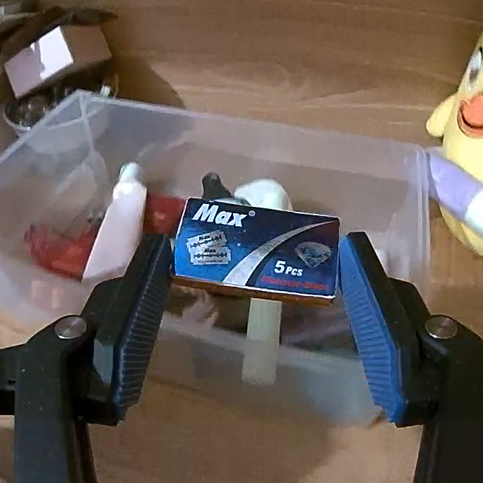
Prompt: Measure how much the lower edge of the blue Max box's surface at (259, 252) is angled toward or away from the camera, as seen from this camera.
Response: Toward by 25°.

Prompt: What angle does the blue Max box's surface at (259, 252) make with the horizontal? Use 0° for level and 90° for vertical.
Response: 17°.

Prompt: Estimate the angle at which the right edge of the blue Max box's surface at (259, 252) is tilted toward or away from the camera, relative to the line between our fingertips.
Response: Away by 1°.

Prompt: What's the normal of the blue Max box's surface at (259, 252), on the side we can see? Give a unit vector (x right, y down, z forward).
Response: x=0.00, y=-0.44, z=-0.90

